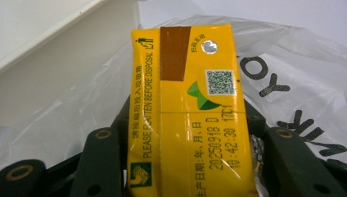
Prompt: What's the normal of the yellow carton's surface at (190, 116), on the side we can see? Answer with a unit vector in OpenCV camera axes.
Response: (-0.06, -0.30, -0.95)

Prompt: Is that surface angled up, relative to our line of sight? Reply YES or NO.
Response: YES

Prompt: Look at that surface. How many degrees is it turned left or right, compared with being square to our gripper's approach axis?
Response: 5° left.

